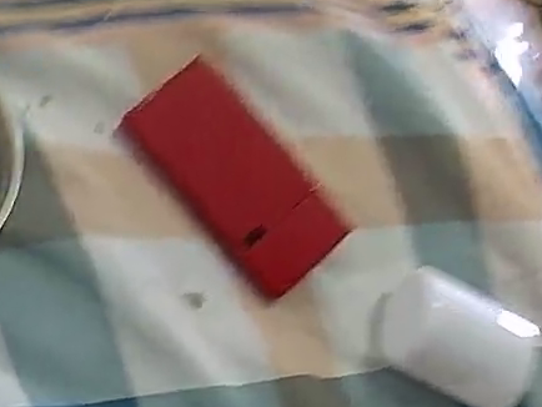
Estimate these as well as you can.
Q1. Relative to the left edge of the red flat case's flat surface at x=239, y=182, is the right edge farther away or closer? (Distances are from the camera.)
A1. Farther away

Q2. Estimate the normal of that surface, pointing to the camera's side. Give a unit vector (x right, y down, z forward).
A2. (0.40, -0.29, -0.87)

